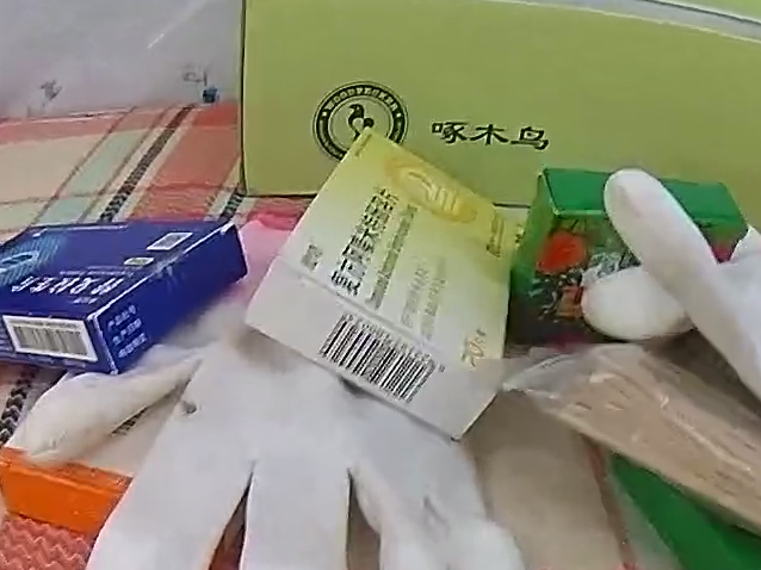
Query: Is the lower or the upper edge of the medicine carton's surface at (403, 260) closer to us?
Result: The lower edge
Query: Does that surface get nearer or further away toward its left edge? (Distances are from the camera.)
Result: Nearer
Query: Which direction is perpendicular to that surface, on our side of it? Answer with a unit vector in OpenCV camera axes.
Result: (0.49, -0.74, -0.46)
